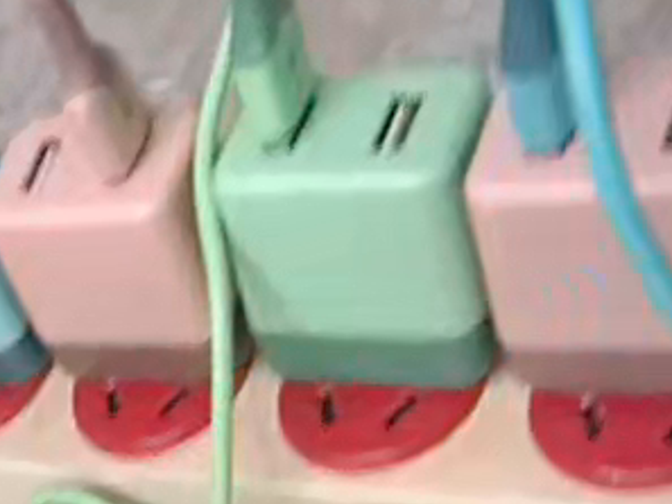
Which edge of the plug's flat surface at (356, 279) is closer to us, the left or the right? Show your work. Normal (right, down, forward): [-0.25, 0.68, -0.68]
Result: The right edge.
